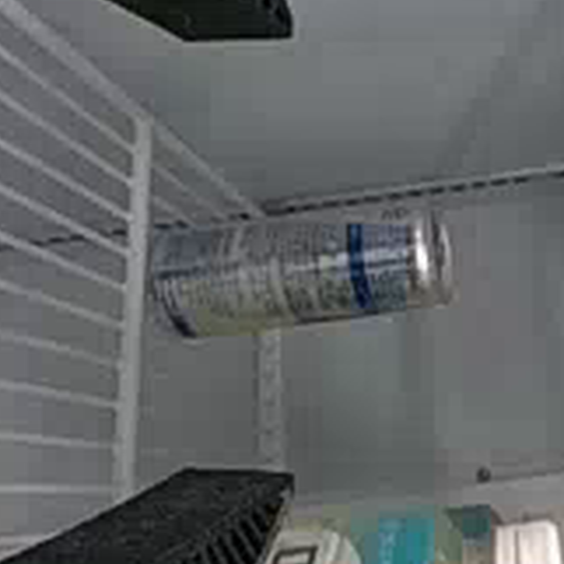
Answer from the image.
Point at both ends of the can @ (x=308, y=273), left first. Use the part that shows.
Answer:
(x=151, y=286) and (x=449, y=261)
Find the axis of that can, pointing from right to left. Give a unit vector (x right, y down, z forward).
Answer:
[-0.94, 0.08, 0.34]
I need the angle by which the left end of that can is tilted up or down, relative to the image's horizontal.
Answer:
5° down.
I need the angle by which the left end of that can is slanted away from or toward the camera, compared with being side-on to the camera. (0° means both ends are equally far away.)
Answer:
19° away.
